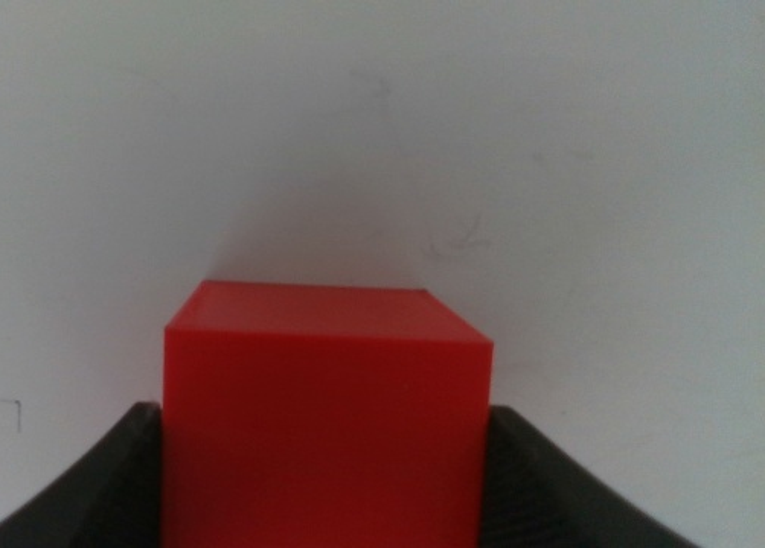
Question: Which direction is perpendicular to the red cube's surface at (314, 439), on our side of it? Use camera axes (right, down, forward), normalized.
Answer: [0.17, 0.10, -0.98]

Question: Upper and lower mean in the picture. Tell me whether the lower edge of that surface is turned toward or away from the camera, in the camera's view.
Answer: Away.

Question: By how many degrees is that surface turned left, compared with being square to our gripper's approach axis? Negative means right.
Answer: -2

